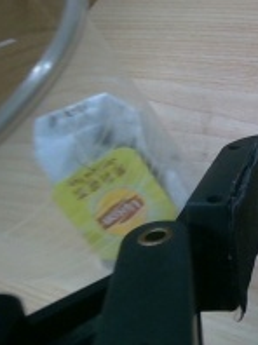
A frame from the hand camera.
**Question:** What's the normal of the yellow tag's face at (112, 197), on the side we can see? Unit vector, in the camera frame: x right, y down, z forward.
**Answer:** [-0.18, 0.19, -0.97]

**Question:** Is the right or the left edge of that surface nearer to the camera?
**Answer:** the right edge

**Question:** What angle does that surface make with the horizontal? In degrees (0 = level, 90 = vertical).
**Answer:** 45 deg

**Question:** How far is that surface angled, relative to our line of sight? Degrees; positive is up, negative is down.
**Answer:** -14

